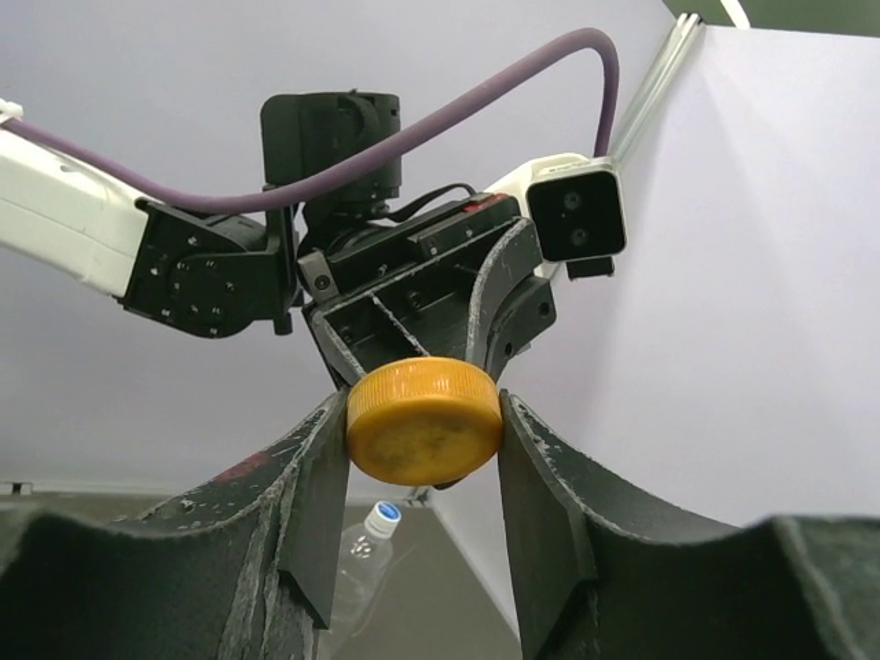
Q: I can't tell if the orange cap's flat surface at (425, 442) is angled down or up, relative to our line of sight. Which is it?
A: Down
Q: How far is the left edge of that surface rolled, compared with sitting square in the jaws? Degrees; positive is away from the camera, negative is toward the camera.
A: -4
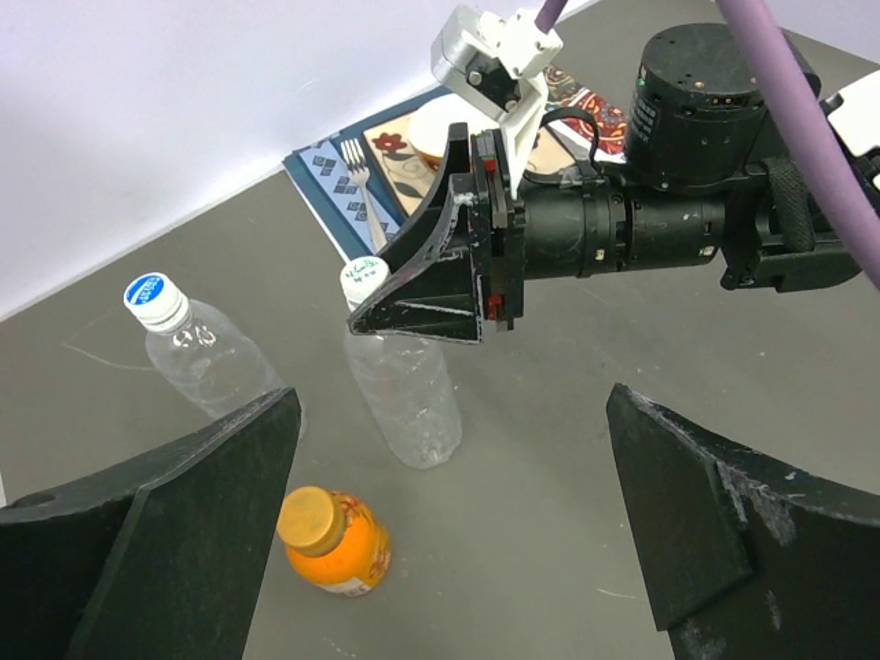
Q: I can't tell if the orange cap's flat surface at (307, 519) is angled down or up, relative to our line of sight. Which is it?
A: Up
